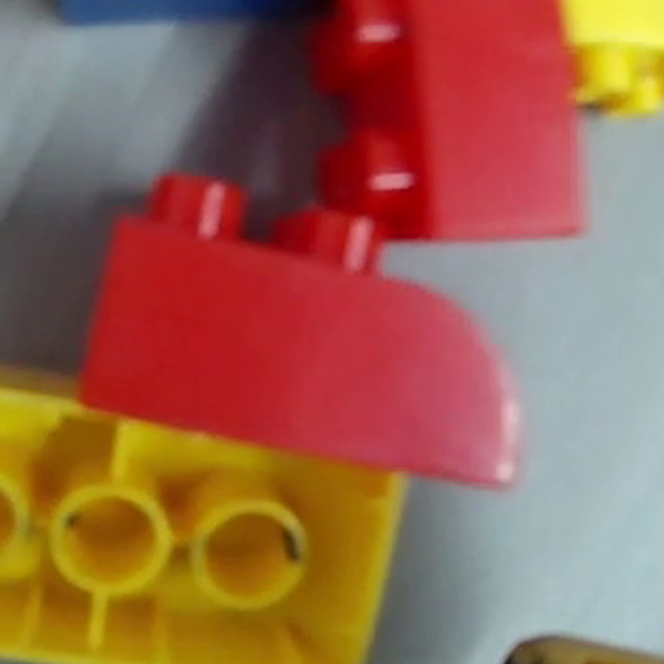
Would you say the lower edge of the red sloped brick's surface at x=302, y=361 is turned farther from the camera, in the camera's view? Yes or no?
yes

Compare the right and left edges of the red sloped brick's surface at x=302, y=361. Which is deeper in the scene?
right

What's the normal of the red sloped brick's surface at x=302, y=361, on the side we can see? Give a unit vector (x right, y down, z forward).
[0.22, 0.15, -0.96]

